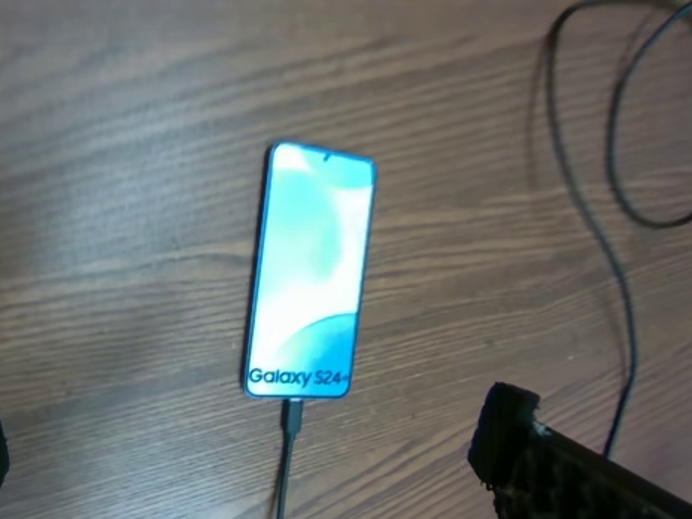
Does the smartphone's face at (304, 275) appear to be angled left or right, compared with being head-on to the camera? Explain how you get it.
Normal (right, down, forward): x=0.52, y=0.05, z=-0.85
Result: right
